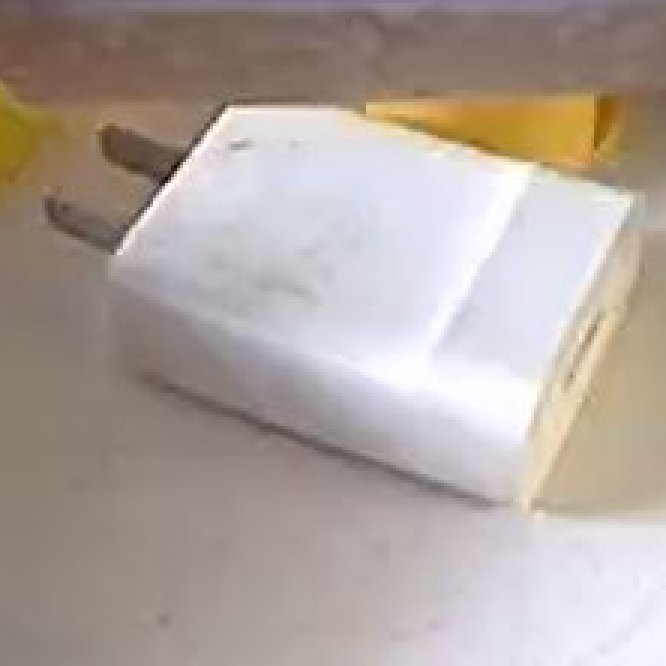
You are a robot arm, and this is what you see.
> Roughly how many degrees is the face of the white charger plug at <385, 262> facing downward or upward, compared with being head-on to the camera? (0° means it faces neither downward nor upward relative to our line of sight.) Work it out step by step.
Normal (right, down, forward): (-0.08, -0.58, -0.81)
Result: up by 38 degrees
